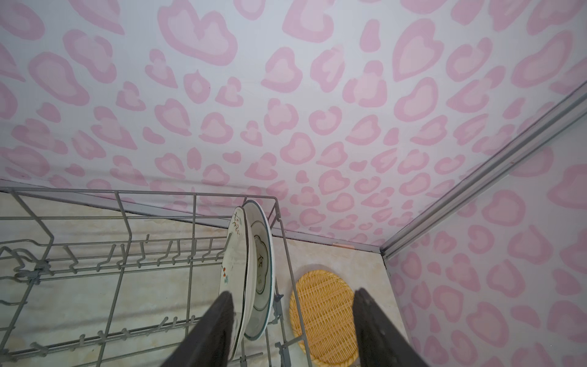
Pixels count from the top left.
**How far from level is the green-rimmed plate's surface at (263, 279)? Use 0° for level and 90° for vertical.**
80°

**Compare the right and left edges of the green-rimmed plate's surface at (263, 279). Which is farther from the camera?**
the left edge

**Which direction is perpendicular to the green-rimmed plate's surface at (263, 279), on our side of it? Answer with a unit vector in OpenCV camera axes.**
x=-0.79, y=-0.08, z=-0.60

